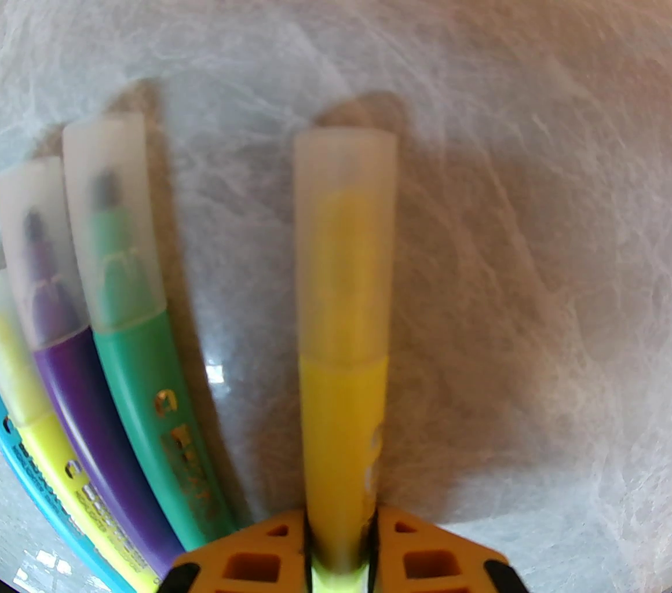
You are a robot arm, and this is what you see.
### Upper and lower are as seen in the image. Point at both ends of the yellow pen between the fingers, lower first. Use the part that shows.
(x=338, y=591) and (x=345, y=128)

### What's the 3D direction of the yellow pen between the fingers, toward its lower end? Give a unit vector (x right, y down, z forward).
[0.00, 0.96, 0.29]

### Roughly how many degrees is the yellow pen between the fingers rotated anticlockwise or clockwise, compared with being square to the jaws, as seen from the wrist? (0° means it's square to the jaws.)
clockwise by 1 deg

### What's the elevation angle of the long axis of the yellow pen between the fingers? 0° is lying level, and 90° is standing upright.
1 deg

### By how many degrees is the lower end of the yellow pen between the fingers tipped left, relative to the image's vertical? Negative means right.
1

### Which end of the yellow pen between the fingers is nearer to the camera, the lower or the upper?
the upper end

